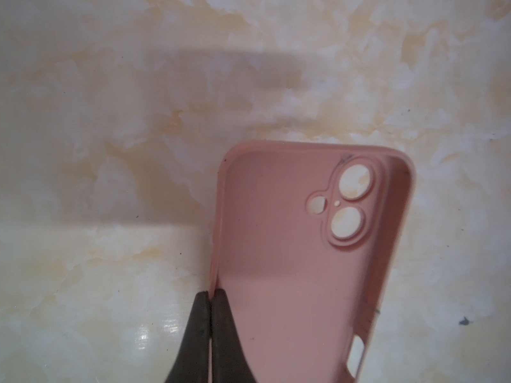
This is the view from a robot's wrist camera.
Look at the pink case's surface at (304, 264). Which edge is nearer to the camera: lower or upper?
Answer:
Upper.
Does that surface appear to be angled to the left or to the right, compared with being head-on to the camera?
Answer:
Right.
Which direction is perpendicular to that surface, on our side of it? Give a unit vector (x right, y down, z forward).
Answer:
[0.28, 0.25, -0.93]
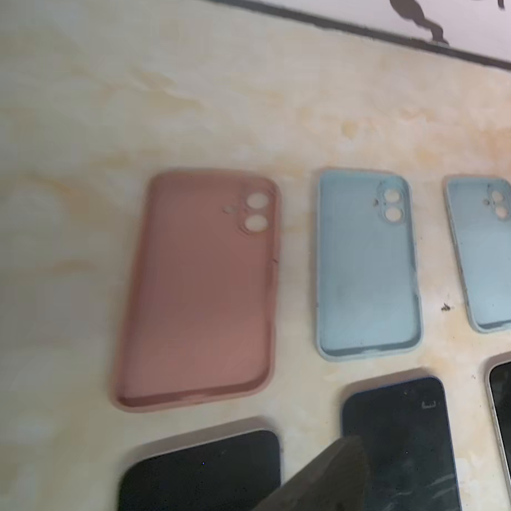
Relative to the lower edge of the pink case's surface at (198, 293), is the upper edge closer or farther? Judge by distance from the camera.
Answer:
Farther.
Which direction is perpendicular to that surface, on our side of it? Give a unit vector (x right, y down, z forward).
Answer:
[-0.10, -0.40, -0.91]
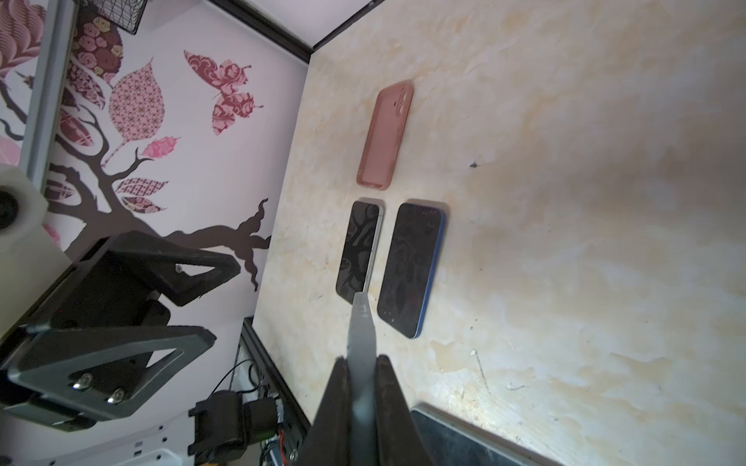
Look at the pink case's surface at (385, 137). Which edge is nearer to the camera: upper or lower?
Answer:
Lower.
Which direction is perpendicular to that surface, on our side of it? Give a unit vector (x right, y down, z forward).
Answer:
[-0.75, -0.14, -0.65]
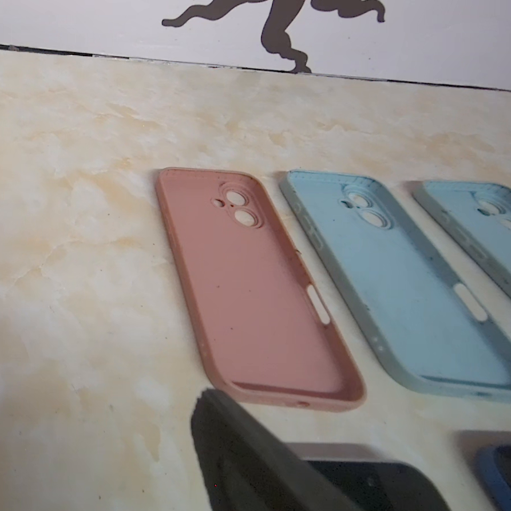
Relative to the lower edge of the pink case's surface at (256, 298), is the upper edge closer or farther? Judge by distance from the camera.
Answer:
Farther.
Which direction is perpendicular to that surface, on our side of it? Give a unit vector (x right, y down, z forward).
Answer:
[0.47, -0.61, -0.64]
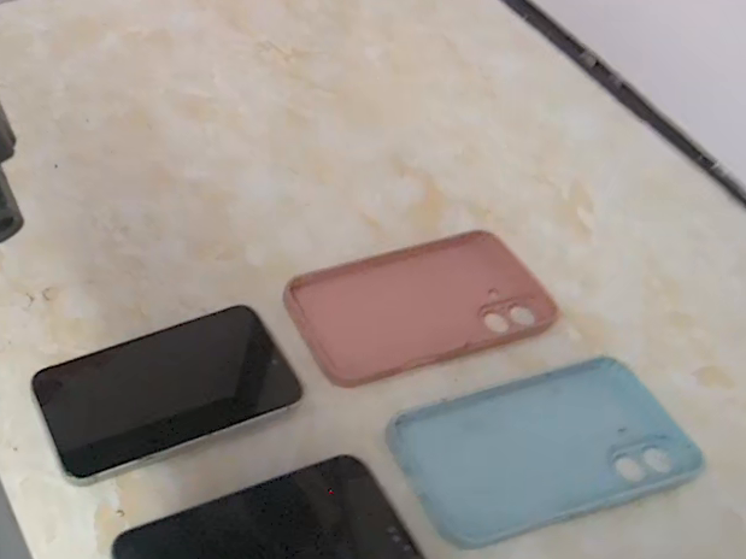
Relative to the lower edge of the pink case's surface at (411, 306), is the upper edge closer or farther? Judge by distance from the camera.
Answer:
Farther.
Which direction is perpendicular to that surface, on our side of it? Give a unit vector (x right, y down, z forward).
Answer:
[0.30, -0.62, -0.72]
